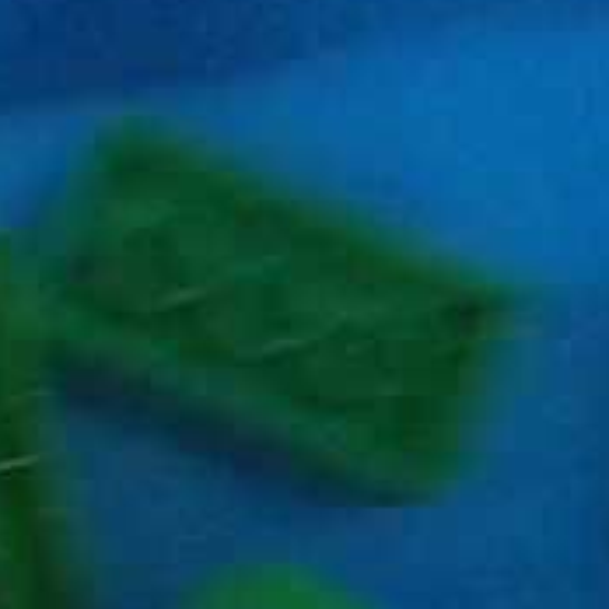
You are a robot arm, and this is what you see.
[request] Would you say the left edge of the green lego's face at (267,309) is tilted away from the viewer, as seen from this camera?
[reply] no
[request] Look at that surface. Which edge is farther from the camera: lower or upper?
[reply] upper
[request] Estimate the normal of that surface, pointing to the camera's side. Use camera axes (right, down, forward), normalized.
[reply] x=0.43, y=-0.17, z=-0.89
